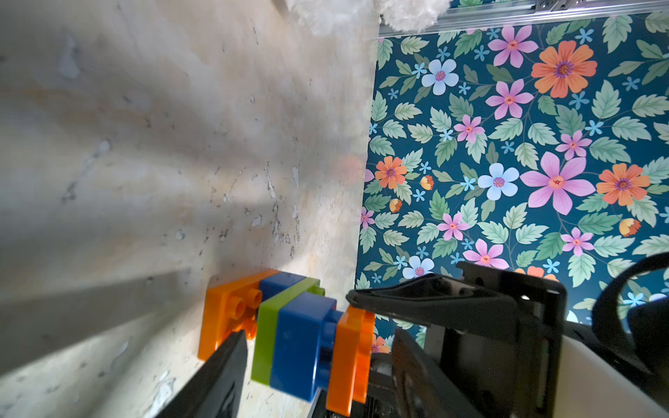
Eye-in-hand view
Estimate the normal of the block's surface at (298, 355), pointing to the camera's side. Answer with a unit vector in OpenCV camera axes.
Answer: [-0.16, -0.07, -0.99]
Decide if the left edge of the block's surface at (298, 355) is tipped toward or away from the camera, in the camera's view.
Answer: Away
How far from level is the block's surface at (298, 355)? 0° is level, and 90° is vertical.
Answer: 85 deg
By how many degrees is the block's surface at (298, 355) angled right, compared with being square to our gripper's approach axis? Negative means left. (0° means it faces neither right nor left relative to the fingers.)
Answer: -13
